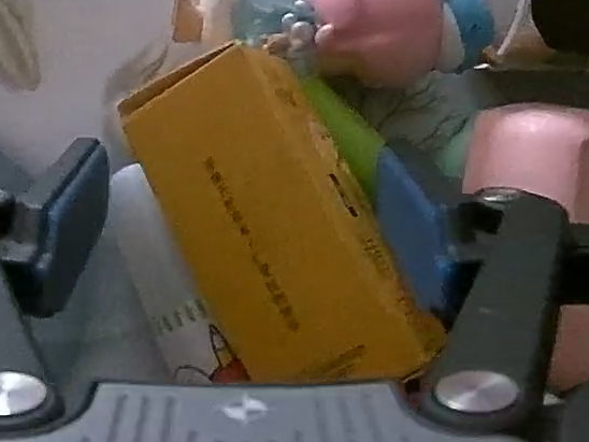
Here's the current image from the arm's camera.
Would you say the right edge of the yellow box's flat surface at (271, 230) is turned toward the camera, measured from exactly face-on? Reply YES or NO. YES
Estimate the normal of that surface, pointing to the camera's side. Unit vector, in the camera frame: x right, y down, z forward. (-0.25, 0.01, -0.97)
